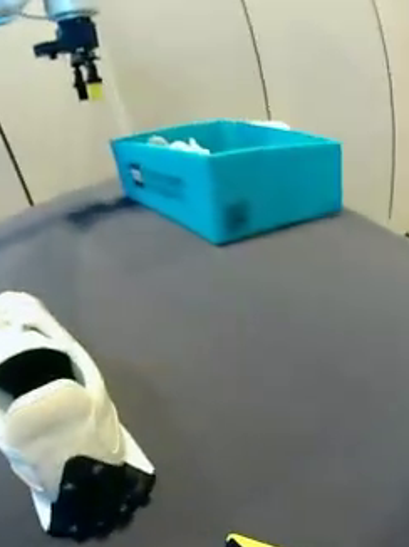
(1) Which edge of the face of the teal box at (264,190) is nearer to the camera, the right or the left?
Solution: left
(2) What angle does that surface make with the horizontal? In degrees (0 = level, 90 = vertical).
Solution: 90°
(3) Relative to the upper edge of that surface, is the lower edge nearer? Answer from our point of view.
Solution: no
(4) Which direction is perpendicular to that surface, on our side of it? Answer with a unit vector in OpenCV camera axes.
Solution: x=0.54, y=0.40, z=-0.74
